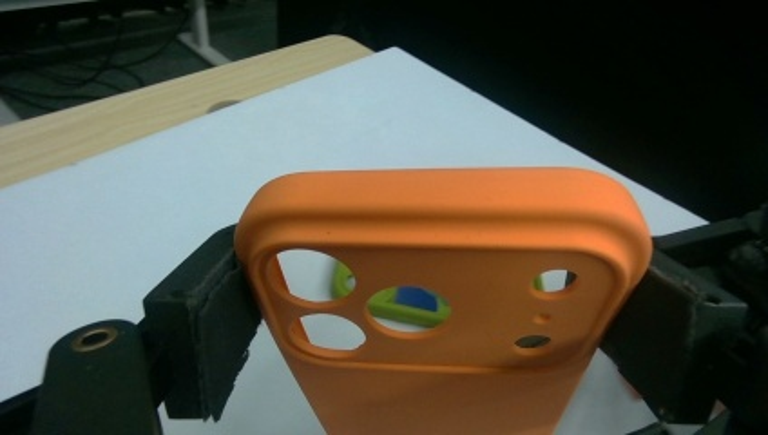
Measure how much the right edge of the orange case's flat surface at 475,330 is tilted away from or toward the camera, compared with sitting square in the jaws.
Toward the camera by 4 degrees
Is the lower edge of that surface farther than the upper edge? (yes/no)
Yes
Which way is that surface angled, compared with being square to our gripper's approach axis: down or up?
Down
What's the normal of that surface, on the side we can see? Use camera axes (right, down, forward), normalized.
x=-0.07, y=0.64, z=-0.76
